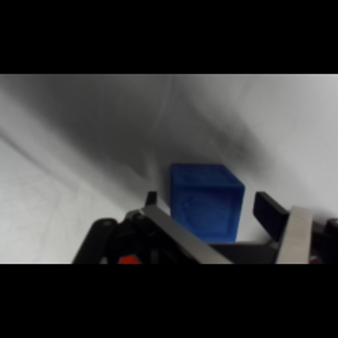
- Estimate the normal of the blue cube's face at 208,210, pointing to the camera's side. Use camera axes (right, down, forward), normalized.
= [0.02, 0.26, -0.96]
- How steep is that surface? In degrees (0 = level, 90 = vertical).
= 3°
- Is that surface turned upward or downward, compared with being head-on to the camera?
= Down
